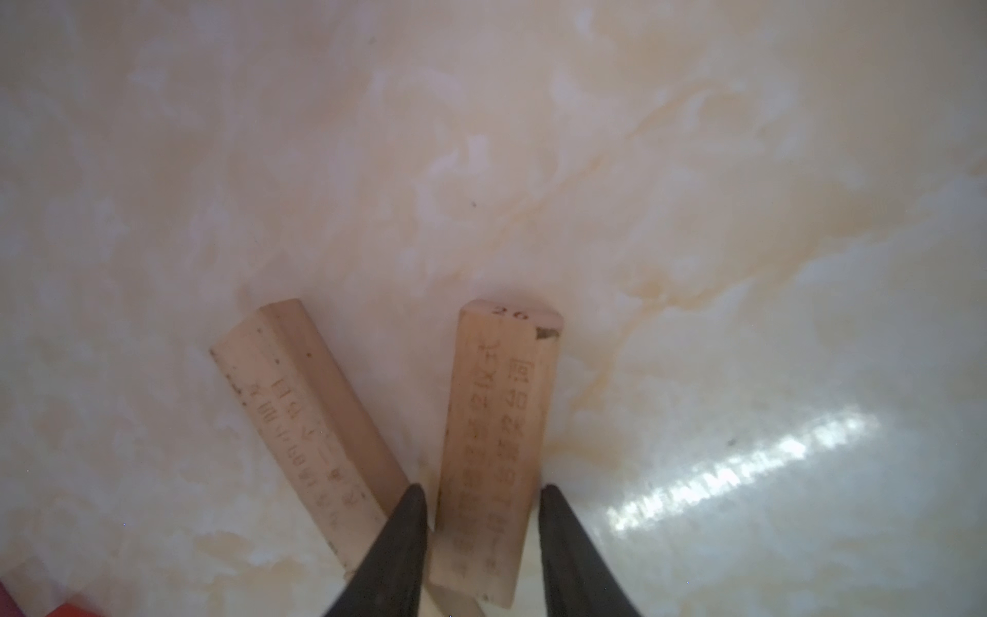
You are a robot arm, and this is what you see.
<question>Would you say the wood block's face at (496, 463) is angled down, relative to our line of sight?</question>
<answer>yes</answer>
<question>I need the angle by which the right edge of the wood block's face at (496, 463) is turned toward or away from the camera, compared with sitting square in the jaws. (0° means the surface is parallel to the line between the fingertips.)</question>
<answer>15 deg toward</answer>
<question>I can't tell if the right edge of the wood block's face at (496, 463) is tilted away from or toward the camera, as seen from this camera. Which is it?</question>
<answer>toward</answer>
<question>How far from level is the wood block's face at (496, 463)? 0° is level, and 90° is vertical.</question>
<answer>3 deg</answer>
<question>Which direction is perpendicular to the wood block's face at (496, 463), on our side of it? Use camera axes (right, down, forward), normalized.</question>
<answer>[-0.23, 0.16, -0.96]</answer>
